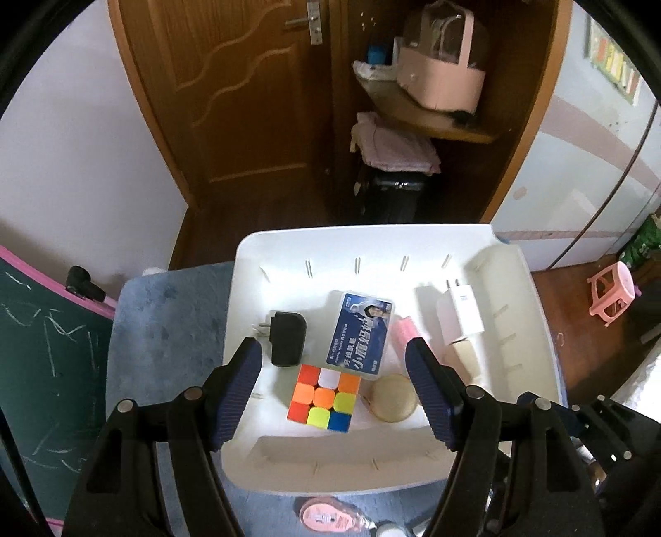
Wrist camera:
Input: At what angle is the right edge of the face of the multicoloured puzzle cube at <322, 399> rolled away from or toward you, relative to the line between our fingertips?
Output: Toward by 2°
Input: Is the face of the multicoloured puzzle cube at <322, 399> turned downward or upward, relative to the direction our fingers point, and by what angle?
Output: Up by 45°
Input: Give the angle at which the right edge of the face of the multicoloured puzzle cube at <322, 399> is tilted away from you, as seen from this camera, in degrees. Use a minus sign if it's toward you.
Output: -3
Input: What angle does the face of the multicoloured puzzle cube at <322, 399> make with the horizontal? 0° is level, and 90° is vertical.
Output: 1°
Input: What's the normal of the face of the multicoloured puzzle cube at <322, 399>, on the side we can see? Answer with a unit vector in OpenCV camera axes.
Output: [-0.03, -0.52, -0.85]
